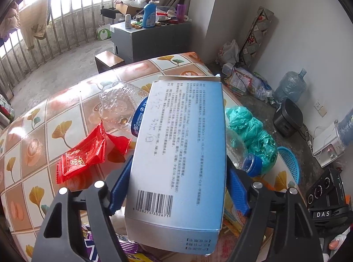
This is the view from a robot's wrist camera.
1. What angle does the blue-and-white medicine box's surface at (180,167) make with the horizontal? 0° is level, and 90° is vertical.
13°.
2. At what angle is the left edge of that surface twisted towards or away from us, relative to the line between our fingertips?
6° away from us.
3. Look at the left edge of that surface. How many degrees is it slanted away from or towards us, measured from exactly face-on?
4° away from us.
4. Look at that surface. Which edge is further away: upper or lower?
The upper edge.
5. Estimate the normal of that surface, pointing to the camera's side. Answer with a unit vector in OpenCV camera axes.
x=-0.09, y=-0.46, z=-0.88
